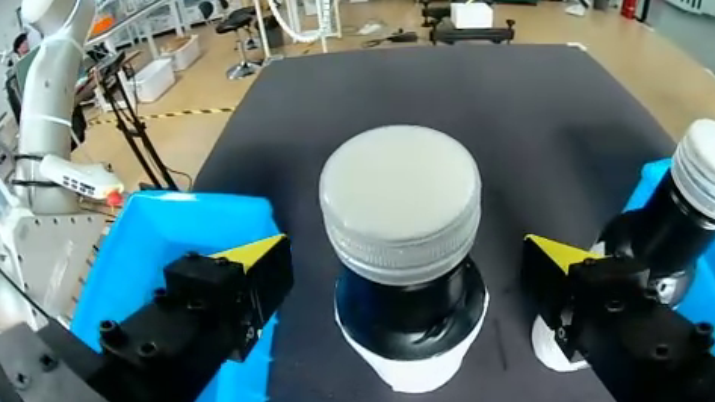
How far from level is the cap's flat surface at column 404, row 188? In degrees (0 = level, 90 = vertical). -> 7 degrees
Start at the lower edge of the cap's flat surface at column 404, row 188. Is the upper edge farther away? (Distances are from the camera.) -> yes
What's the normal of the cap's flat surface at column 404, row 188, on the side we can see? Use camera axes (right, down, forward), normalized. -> x=-0.14, y=-0.55, z=-0.83
